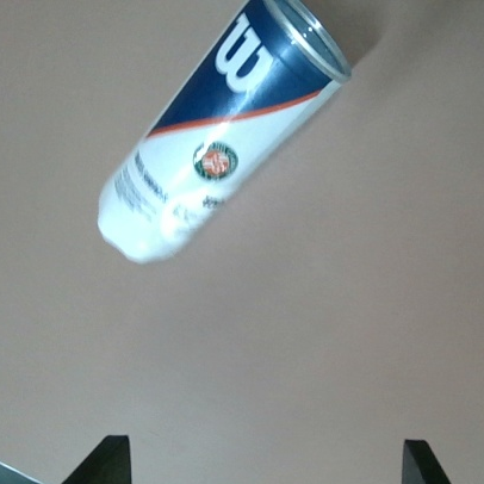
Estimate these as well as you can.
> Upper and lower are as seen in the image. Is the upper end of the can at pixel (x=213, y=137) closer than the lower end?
Yes.
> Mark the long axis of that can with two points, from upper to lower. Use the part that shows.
(x=318, y=21) and (x=115, y=247)
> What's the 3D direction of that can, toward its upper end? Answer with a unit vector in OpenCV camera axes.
x=0.63, y=-0.56, z=-0.53
